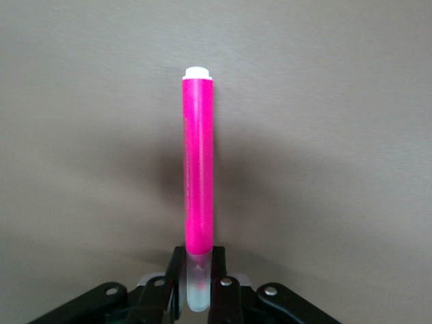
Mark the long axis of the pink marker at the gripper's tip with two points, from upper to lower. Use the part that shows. (198, 67) and (199, 311)
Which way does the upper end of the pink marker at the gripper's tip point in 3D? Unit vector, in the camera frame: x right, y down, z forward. x=0.01, y=-0.98, z=-0.19
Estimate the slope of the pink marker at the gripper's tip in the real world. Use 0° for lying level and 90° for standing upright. 1 degree
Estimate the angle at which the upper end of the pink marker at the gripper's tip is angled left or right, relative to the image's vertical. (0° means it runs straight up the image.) 0 degrees
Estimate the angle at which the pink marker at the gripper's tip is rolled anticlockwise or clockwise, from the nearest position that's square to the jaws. Clockwise by 2 degrees
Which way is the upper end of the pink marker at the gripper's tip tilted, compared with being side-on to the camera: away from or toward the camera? Toward
